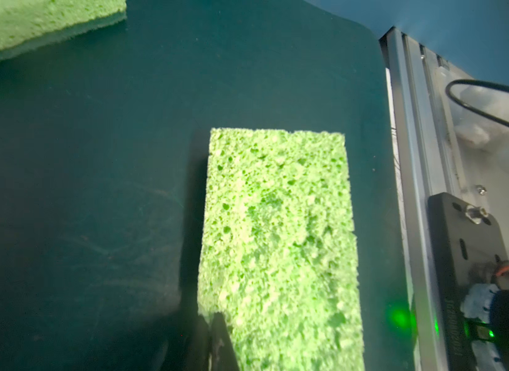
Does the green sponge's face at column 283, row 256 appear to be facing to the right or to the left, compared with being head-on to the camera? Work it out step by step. Normal (right, down, forward): x=0.23, y=-0.38, z=-0.90
Result: right
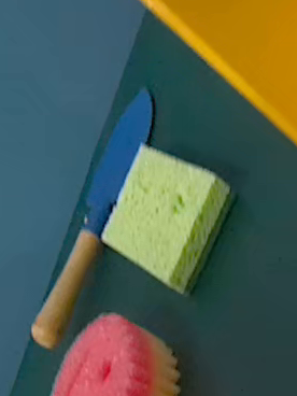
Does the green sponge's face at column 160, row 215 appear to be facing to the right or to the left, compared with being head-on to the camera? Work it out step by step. Normal (right, down, forward): x=-0.79, y=-0.44, z=-0.42
Result: left
